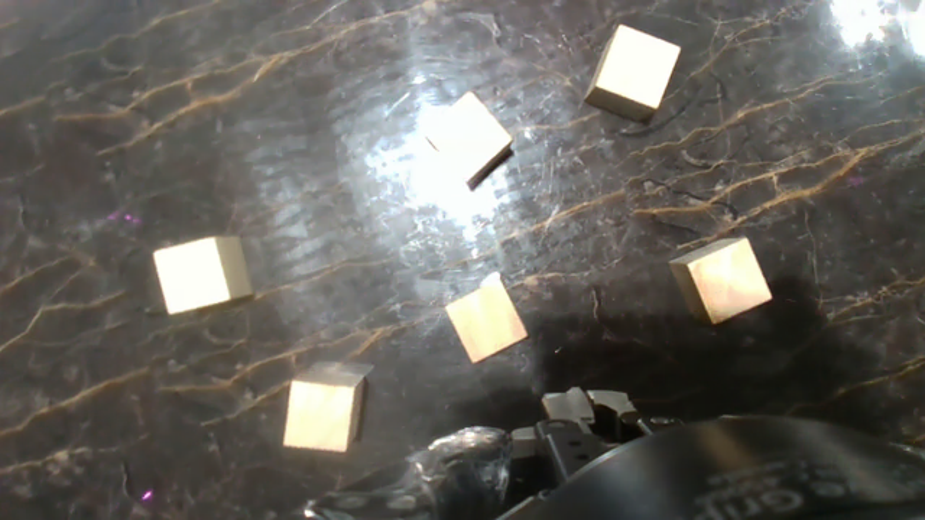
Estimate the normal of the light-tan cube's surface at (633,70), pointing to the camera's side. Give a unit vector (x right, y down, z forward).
(-0.05, 0.02, -1.00)
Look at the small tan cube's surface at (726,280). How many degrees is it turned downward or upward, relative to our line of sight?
3° downward.
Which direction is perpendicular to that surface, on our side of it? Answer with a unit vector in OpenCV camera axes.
(-0.03, 0.02, -1.00)
